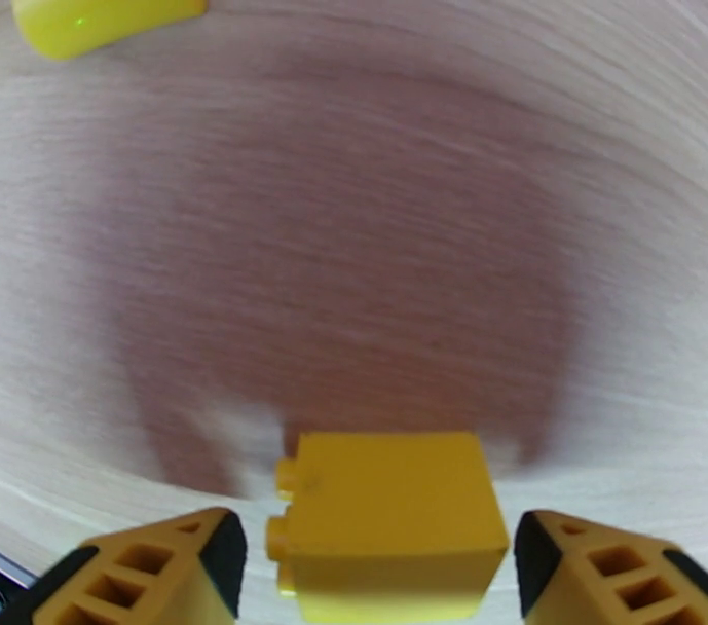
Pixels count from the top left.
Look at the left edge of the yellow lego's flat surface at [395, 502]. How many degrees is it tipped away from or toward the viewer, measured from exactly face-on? toward the viewer by 5°
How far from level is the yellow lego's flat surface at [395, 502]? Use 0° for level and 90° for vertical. 89°
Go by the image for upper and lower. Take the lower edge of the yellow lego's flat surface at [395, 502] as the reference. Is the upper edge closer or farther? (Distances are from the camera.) farther
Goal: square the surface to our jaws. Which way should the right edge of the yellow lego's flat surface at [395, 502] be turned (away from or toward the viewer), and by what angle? turn it toward the viewer by 2°
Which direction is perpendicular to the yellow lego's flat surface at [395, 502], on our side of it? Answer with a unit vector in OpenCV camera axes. x=0.01, y=-0.90, z=-0.43
